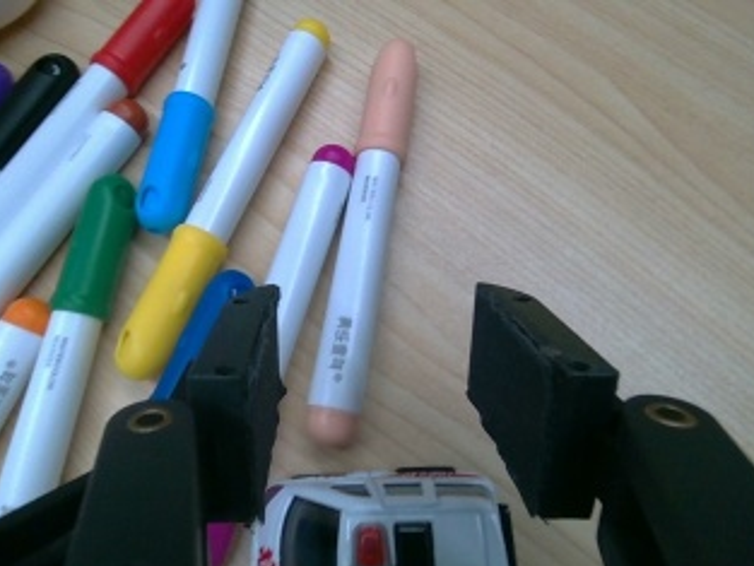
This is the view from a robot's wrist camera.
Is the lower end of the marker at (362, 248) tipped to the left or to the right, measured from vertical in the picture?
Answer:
left
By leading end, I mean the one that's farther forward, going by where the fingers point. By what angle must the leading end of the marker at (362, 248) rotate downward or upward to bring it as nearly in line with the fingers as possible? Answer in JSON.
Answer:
{"turn": "down", "degrees": 55}
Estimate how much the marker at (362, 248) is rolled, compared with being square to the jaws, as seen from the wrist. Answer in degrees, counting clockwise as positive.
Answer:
12
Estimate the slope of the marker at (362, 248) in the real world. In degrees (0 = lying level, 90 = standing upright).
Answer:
0 degrees
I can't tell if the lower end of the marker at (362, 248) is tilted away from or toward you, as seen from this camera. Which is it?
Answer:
toward
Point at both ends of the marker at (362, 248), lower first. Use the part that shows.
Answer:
(328, 445) and (398, 39)
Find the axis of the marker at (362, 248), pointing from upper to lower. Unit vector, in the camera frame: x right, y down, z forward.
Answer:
(-0.15, 0.94, -0.32)
